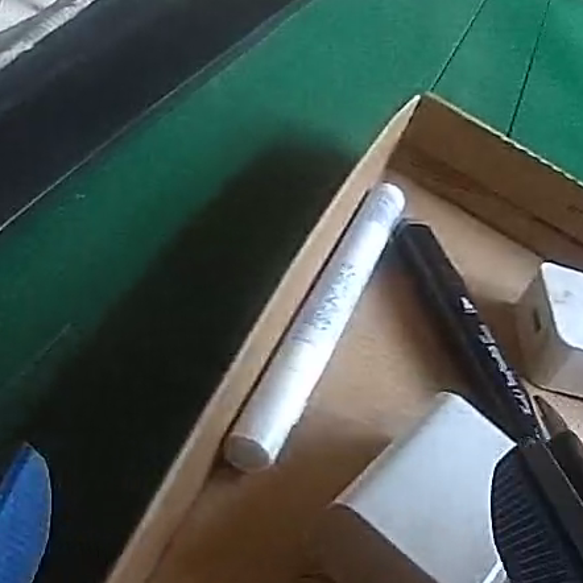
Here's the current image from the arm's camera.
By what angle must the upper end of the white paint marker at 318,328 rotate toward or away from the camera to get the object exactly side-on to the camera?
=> Turn it 51 degrees toward the camera
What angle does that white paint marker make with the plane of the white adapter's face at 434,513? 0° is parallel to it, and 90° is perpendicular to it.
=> 2 degrees
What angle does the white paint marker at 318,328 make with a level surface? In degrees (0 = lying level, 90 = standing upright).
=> 0 degrees
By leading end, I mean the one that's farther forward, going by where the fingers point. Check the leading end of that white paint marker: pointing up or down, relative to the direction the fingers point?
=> Up
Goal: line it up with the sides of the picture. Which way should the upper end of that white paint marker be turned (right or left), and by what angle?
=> Turn it 28 degrees left
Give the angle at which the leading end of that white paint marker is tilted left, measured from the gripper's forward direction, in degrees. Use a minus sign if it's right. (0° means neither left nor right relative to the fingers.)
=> -22
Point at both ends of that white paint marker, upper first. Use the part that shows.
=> 392,184 and 241,471
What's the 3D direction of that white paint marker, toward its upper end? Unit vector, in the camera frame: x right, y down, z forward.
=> (0.33, -0.55, 0.76)
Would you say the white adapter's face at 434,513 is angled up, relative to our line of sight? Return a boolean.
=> True
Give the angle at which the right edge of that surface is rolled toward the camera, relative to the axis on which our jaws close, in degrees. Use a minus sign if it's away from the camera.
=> -19
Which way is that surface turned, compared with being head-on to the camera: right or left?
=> Right
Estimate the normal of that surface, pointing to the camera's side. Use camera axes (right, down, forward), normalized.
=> (0.36, -0.65, -0.67)
